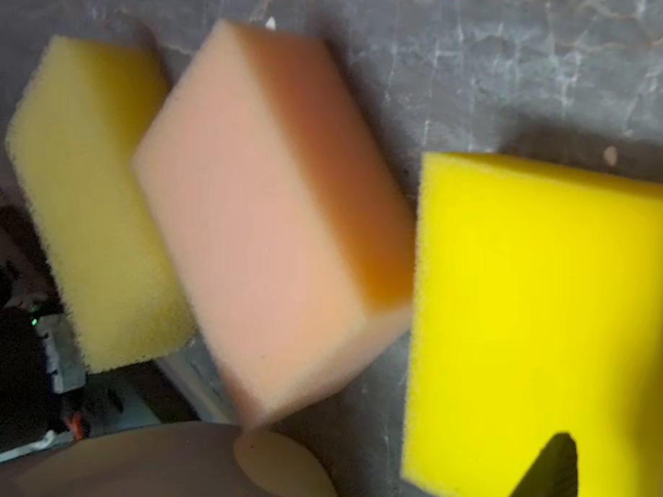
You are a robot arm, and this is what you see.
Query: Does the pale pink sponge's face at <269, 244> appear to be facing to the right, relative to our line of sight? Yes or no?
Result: No.
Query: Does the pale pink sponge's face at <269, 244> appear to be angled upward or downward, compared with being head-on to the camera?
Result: Down.
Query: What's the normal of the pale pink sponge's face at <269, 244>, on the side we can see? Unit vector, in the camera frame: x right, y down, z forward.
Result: [-0.82, 0.12, -0.56]
